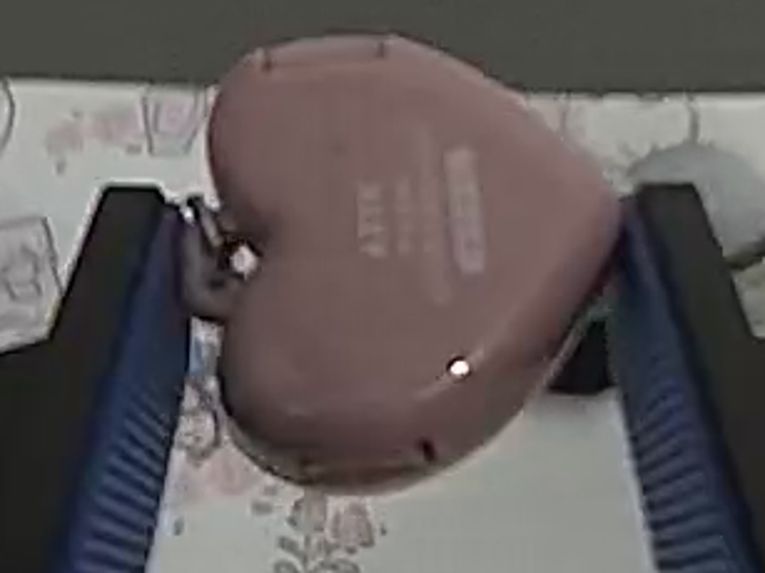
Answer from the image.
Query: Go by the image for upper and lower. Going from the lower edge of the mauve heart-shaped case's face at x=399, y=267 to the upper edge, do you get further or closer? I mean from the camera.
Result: further
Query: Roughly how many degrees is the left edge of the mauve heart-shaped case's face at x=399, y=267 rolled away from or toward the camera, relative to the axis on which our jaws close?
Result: 1° toward
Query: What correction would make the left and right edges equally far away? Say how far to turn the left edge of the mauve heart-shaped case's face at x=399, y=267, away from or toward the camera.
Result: turn it 2° away from the camera
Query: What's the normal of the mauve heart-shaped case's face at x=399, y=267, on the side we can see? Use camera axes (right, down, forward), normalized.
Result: (0.03, -0.41, -0.91)
